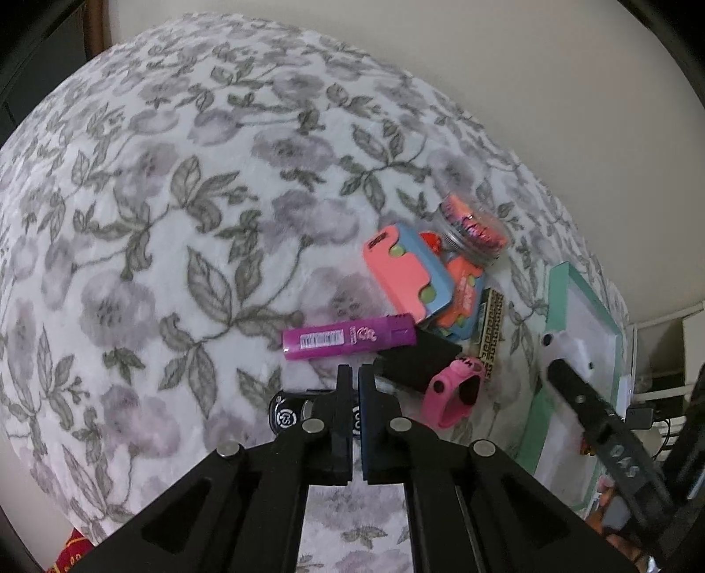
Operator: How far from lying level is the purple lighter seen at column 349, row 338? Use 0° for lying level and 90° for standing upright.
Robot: 23 deg.
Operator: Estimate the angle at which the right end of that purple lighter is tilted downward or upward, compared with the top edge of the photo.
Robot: Up by 9 deg.
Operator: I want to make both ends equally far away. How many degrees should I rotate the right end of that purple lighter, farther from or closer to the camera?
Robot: Turn it farther from the camera by 6 deg.
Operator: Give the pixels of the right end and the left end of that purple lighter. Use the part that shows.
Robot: column 415, row 327 and column 283, row 347
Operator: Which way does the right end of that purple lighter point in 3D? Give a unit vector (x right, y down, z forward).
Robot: [0.98, -0.17, -0.06]
